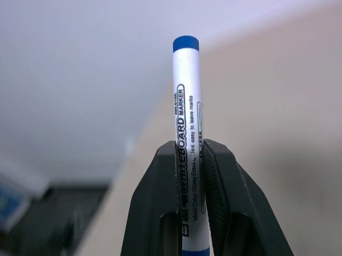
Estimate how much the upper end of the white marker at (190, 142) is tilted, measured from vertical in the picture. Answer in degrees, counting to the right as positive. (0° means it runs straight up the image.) -3
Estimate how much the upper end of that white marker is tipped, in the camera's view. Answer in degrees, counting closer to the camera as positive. -2
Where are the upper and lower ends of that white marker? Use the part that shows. (184, 35) and (196, 255)
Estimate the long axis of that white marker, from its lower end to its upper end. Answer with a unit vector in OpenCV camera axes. x=-0.05, y=-0.99, z=0.10
